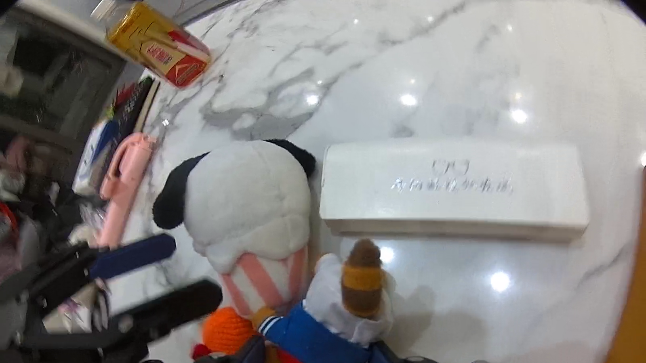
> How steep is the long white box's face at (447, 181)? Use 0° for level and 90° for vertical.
7 deg
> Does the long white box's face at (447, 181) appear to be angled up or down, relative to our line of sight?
Up
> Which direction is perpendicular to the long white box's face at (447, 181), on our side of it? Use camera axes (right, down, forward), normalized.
x=-0.41, y=-0.51, z=-0.76
